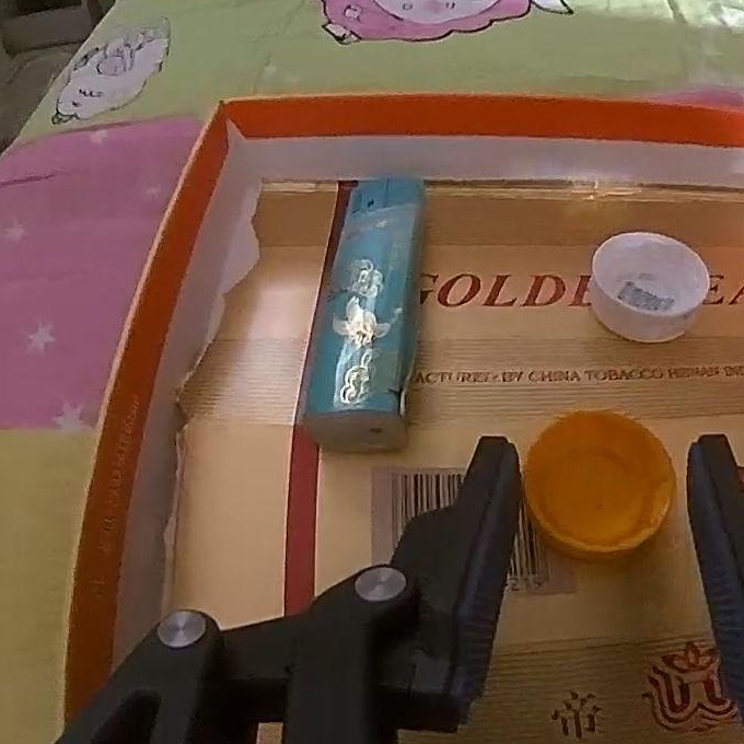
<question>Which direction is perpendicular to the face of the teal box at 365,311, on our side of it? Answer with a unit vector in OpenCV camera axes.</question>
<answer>(-0.20, -0.60, -0.78)</answer>
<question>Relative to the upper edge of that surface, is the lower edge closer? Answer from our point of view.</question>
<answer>Yes.</answer>
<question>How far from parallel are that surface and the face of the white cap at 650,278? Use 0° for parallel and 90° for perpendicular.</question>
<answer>8°.</answer>
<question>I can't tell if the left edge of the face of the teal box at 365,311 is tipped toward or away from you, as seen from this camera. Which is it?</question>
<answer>Away from me.</answer>
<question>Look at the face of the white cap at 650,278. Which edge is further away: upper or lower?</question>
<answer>The upper edge.</answer>
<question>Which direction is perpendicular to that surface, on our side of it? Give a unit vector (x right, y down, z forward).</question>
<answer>(-0.11, -0.52, -0.85)</answer>
